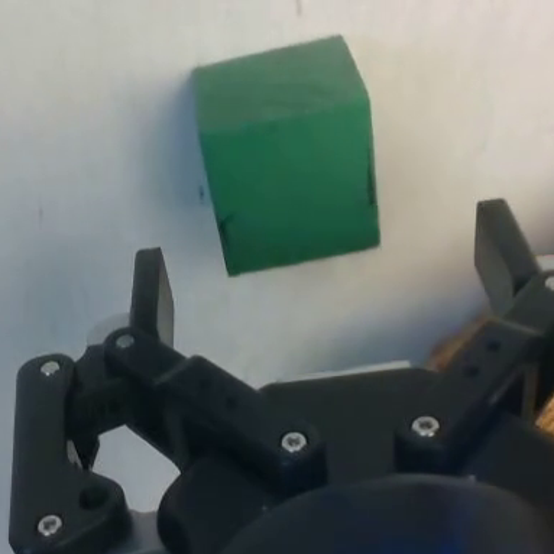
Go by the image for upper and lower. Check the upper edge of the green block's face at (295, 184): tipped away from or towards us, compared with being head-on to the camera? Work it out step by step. Normal (right, down, forward): (0.09, 0.54, -0.84)
Result: Towards us
